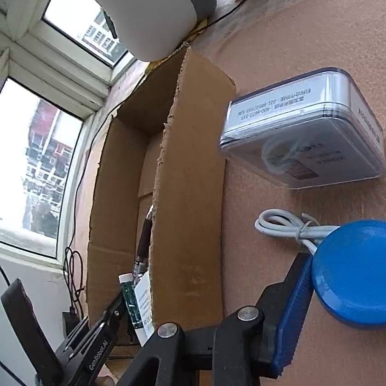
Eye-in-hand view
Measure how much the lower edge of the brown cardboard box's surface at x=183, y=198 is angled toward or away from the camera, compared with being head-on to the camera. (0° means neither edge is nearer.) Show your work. Normal (right, down, forward): [0.69, -0.15, -0.71]
Result: toward the camera by 11°
